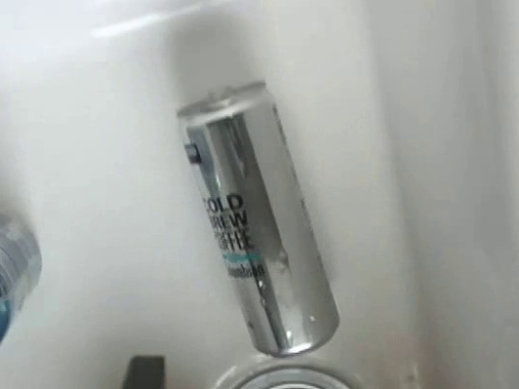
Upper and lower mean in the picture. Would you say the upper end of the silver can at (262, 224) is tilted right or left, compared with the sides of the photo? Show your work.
Ends: upper (225, 89); lower (298, 355)
Result: left
